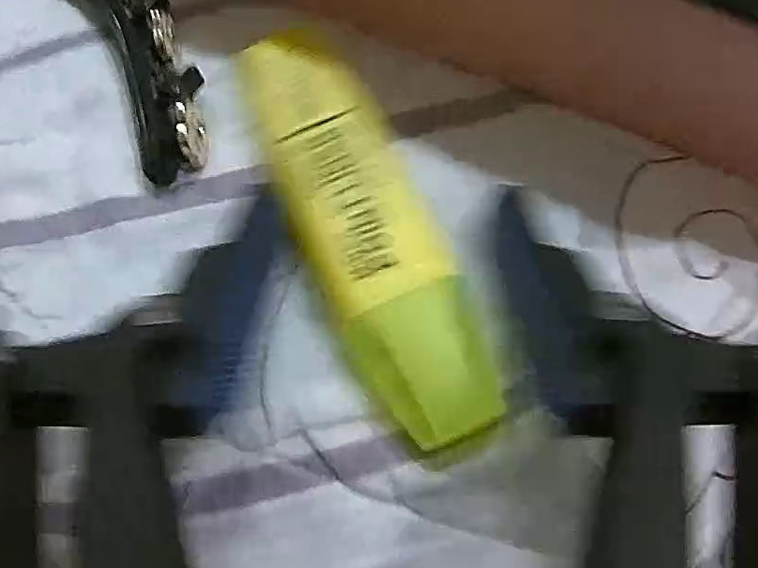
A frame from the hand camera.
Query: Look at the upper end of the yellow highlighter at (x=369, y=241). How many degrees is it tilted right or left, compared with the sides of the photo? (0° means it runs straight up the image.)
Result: 25° left
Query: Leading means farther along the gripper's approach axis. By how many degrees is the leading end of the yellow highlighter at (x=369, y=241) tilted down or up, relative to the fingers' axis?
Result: 37° up
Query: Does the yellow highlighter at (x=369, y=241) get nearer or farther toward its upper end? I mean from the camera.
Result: farther
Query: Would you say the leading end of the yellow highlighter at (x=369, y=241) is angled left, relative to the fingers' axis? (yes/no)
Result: yes
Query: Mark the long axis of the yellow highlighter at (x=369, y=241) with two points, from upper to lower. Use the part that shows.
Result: (x=277, y=33) and (x=470, y=442)
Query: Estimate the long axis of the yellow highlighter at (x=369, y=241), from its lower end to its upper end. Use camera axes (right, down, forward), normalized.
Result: x=-0.40, y=-0.88, z=0.25
